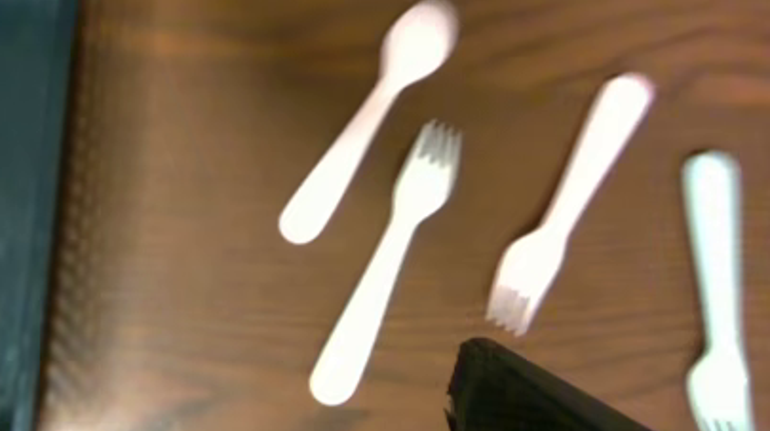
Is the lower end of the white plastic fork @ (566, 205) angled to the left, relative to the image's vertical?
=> Yes.
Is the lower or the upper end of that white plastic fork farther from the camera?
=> Upper.
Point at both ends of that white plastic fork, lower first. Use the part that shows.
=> (497, 324) and (641, 75)
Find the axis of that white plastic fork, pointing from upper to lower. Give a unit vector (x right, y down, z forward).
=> [-0.50, 0.83, -0.23]
